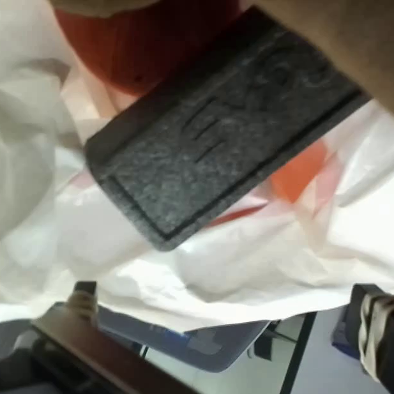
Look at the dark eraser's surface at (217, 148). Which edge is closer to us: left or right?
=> the left edge
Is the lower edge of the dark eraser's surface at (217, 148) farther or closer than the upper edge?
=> farther
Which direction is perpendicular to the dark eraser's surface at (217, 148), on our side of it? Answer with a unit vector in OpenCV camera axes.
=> x=0.27, y=0.42, z=-0.87
